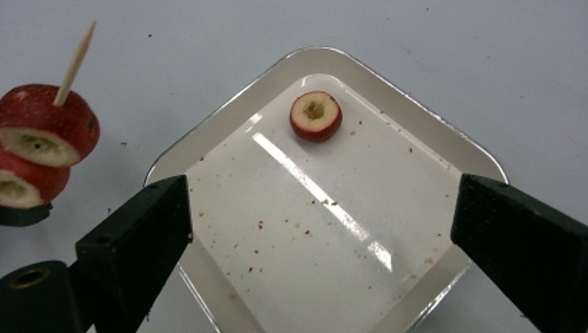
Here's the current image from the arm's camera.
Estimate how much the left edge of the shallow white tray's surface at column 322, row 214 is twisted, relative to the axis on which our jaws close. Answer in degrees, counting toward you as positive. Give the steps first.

Normal (right, down, forward): x=-0.15, y=-0.39, z=-0.91
Line between the fingertips: x=1.00, y=0.01, z=0.01
Result: -9

